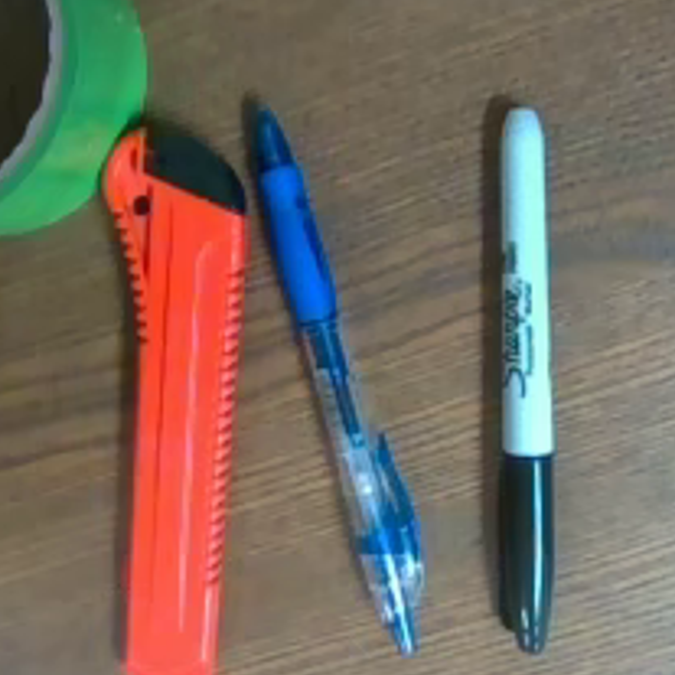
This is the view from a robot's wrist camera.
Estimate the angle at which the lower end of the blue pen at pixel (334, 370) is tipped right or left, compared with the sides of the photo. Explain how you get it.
Ends: lower (420, 650); upper (254, 110)
Result: 17 degrees right
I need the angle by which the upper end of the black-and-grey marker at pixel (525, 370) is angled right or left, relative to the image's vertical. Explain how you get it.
Ends: upper (522, 109); lower (529, 650)
Result: 1 degree left
